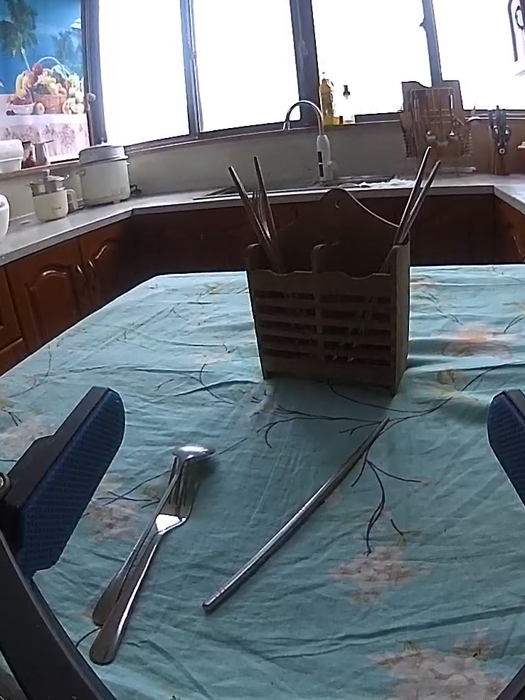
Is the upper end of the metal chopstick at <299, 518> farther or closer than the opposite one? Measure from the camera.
Farther
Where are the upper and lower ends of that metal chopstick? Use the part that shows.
<389, 417> and <203, 609>
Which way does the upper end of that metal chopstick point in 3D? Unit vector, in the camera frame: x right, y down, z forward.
x=0.64, y=-0.40, z=0.66
